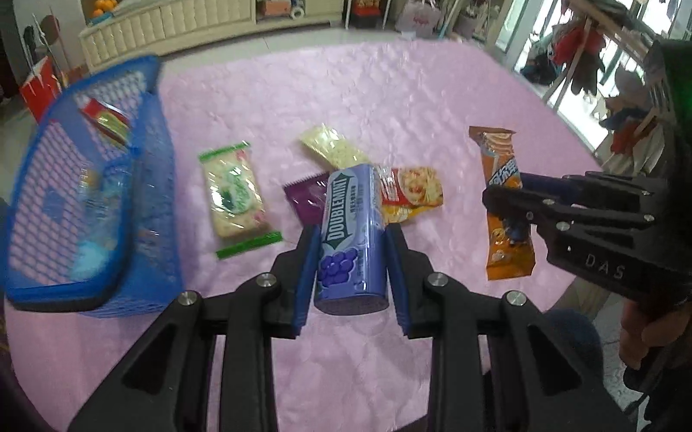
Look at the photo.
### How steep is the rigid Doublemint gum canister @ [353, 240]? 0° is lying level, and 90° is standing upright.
9°

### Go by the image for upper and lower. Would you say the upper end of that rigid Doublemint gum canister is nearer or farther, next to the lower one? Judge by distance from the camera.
farther

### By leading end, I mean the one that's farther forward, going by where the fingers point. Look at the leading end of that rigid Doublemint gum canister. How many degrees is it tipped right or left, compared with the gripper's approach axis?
2° right

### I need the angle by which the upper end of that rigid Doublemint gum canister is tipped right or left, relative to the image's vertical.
1° right

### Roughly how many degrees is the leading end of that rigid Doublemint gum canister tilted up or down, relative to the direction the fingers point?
25° up

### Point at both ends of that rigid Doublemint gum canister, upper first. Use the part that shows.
[354, 163] and [352, 315]

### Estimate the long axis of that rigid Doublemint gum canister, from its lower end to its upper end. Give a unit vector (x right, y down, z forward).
x=0.03, y=-0.79, z=0.61

